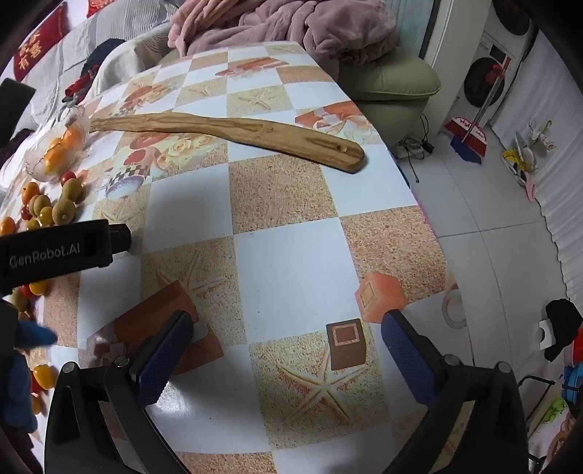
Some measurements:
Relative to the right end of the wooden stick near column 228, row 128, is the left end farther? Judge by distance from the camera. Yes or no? yes
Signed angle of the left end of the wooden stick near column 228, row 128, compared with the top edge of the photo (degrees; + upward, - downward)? 7
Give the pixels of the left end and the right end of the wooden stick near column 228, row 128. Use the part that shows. column 90, row 125 and column 364, row 160
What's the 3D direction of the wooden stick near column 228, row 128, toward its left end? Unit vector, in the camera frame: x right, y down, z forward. [-0.94, -0.32, 0.15]
